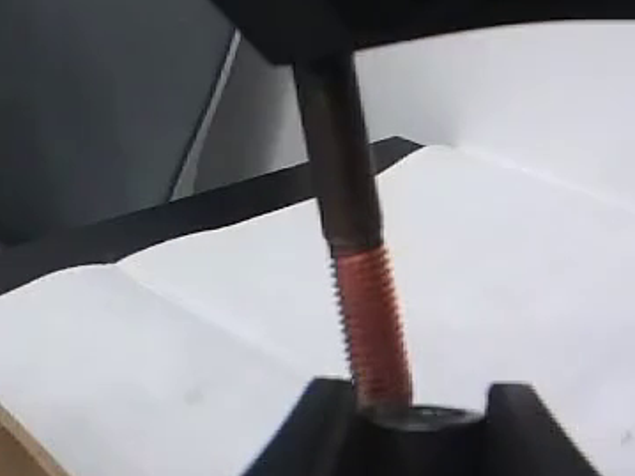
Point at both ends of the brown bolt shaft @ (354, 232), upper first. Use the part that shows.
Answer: (318, 59) and (389, 406)
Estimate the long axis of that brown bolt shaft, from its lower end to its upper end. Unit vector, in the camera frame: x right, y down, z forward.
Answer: [-0.21, -0.97, -0.09]
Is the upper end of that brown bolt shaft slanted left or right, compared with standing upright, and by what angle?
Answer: 16° left
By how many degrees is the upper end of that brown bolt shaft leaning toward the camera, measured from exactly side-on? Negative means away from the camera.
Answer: 5
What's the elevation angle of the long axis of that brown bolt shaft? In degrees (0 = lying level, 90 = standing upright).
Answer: 66°
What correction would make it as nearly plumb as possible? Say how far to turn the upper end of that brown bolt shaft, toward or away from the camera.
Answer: turn it 19° toward the camera
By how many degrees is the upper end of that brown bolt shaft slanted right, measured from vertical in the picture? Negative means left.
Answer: -12
